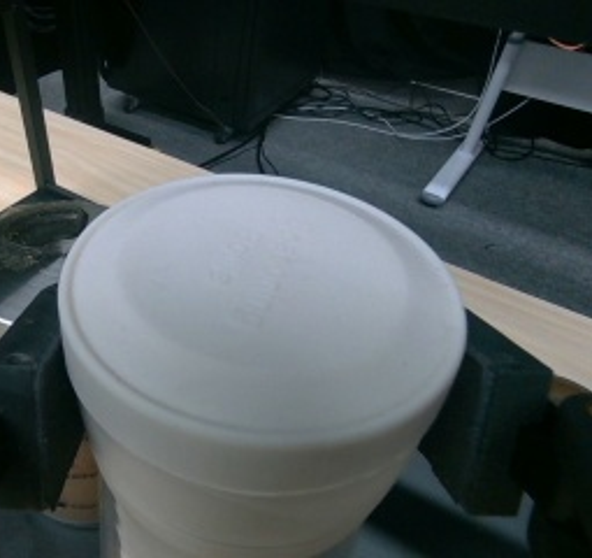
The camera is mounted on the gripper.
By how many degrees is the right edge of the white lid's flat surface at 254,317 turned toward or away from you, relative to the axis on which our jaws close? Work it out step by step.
Normal (right, down, forward): [0.16, -0.73, -0.66]
Line between the fingertips: [0.98, 0.01, 0.20]
Result: 1 deg away
